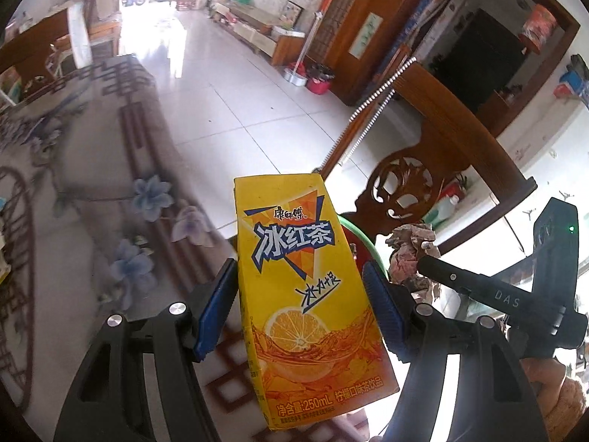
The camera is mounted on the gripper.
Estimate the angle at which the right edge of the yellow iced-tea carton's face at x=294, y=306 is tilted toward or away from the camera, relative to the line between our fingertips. 7° away from the camera.
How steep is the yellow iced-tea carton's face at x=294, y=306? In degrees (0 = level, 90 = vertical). 11°.
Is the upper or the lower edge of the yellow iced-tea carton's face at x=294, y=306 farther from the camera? The upper edge.
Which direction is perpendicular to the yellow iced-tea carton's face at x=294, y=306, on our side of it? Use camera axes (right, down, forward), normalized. x=0.11, y=-0.54, z=-0.84
